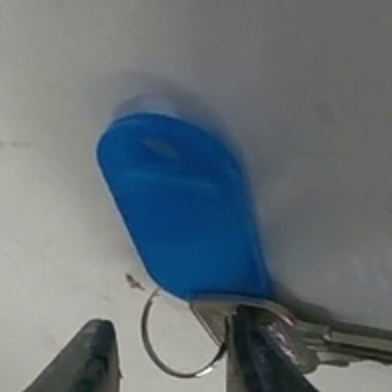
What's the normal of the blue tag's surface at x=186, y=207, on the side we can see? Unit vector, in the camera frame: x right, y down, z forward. x=-0.39, y=0.70, z=-0.59
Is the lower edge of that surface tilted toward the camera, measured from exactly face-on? no
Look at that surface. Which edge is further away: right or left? left
